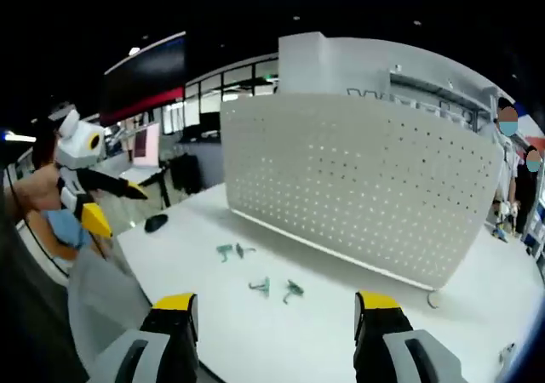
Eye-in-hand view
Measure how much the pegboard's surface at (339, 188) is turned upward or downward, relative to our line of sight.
downward by 19 degrees
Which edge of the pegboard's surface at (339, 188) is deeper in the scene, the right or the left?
the left edge
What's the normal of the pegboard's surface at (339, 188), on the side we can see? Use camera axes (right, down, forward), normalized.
(-0.59, 0.33, -0.74)
